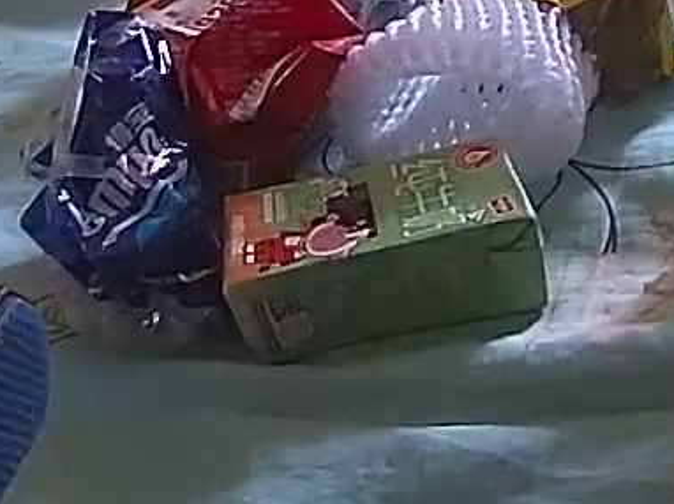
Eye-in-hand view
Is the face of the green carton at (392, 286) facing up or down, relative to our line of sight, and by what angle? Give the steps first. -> Normal (right, down, forward): (0.05, 0.46, -0.89)
Result: 29 degrees down
